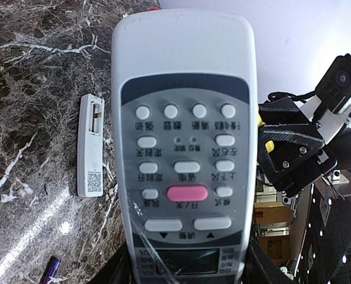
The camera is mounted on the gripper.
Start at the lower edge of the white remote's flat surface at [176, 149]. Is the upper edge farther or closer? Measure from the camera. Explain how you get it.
Normal (right, down, forward): [-0.02, 0.11, -0.99]
Result: Closer.
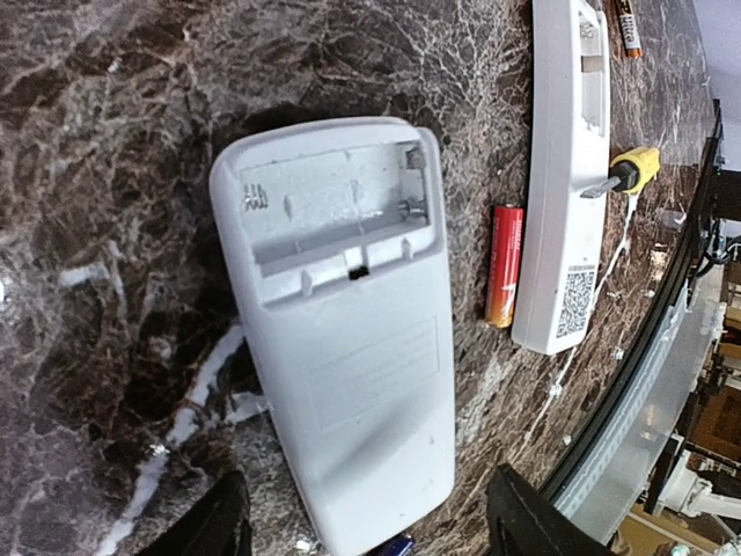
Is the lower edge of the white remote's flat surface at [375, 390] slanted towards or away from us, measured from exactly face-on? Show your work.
Normal (right, down, forward): [0.53, 0.23, -0.82]
Result: Away.
